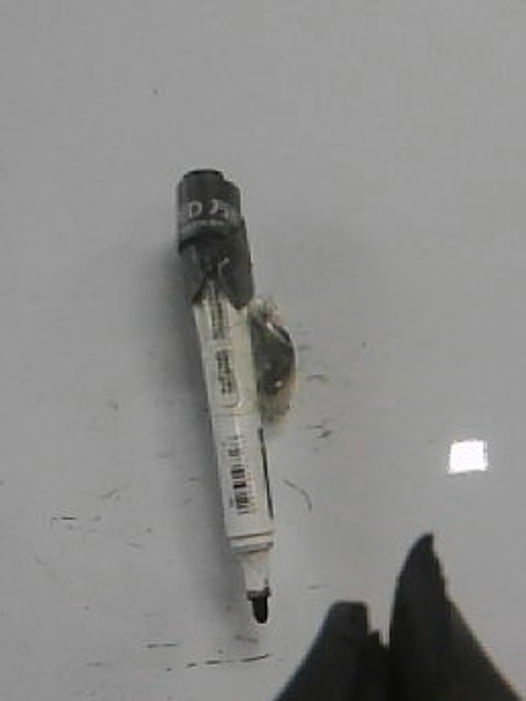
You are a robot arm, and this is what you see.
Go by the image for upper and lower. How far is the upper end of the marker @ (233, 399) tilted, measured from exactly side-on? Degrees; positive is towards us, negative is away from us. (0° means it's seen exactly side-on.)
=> -7
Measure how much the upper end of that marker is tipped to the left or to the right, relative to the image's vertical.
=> to the left by 7°
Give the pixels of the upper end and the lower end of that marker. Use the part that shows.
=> (202, 169) and (261, 622)
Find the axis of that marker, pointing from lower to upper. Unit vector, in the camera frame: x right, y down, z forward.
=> (-0.12, -0.98, 0.16)
